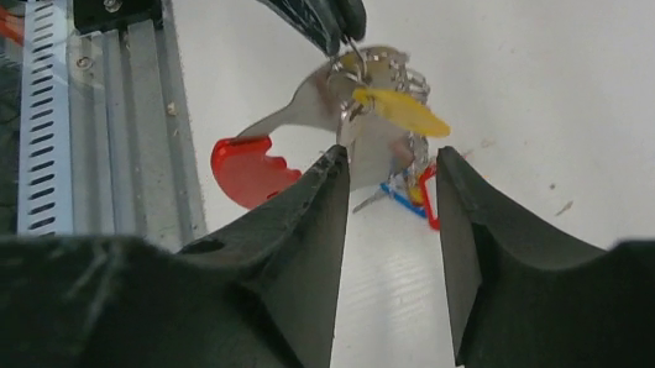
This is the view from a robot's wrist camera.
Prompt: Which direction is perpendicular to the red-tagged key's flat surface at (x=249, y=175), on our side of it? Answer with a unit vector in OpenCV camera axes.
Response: x=0.27, y=0.80, z=-0.55

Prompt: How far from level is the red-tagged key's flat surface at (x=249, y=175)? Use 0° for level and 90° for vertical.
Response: 77°

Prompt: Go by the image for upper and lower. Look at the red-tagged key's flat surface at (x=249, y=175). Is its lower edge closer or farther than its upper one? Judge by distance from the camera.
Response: Farther

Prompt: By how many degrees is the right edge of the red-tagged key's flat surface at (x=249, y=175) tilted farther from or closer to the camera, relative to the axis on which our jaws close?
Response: Farther from the camera by 21°

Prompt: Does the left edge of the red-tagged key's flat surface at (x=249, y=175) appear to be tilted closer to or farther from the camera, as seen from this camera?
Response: Closer to the camera

